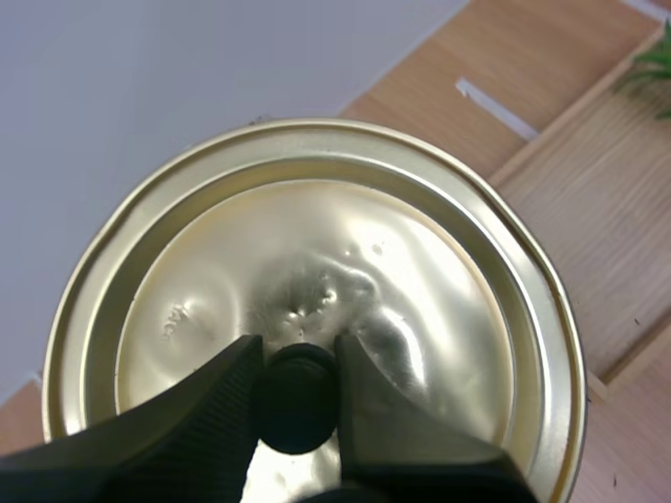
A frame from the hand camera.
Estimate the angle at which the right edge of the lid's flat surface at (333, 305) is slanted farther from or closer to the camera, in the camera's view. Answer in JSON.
{"direction": "closer", "degrees": 5}

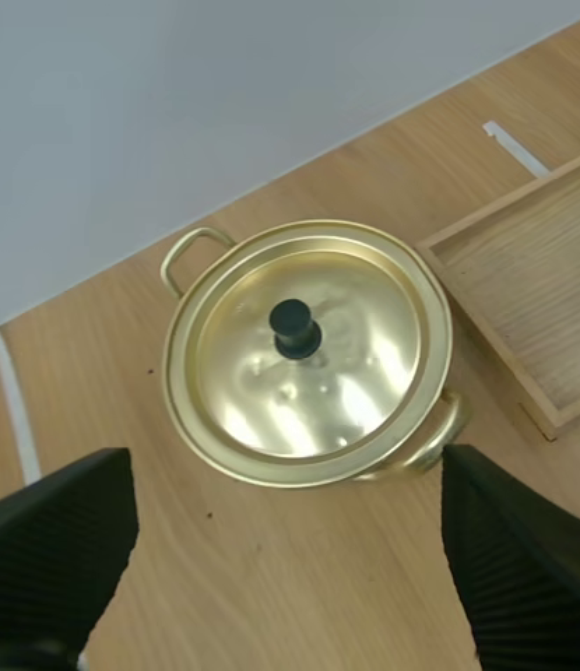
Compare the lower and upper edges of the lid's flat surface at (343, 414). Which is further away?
the upper edge

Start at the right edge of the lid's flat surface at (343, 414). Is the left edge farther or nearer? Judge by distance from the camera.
farther

